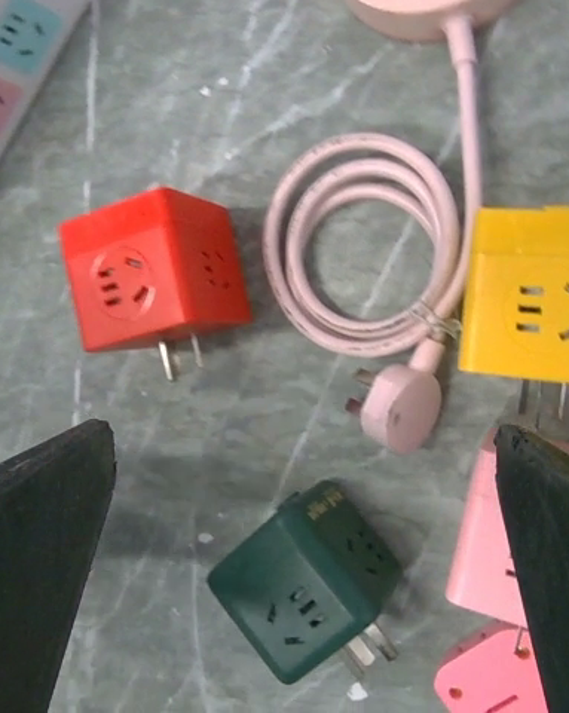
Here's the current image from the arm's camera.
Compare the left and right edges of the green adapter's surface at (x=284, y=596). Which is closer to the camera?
right
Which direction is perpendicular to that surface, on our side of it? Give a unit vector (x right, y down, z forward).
[-0.36, 0.04, -0.93]
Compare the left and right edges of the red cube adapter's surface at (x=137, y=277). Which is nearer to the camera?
right
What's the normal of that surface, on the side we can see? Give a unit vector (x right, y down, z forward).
[-0.38, 0.04, -0.92]
